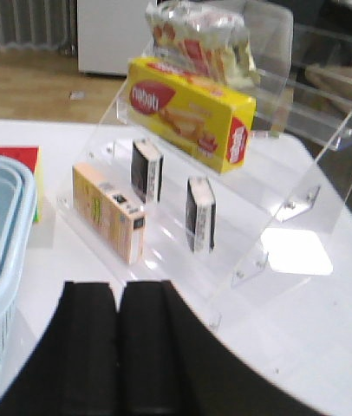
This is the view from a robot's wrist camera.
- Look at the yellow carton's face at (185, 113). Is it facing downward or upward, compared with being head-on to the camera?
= Downward.
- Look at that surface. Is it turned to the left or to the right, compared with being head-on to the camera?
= To the left.
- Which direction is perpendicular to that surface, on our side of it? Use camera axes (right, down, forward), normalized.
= [-0.75, 0.34, -0.57]
